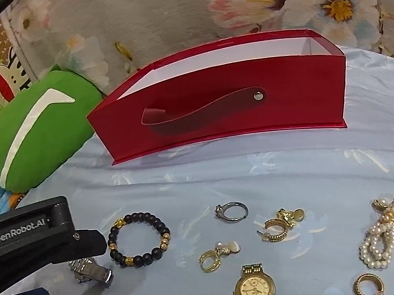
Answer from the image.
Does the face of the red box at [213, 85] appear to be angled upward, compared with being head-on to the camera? No.
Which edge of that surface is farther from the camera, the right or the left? The left edge.
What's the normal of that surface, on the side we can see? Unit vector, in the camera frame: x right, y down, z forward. [-0.20, 0.57, -0.80]
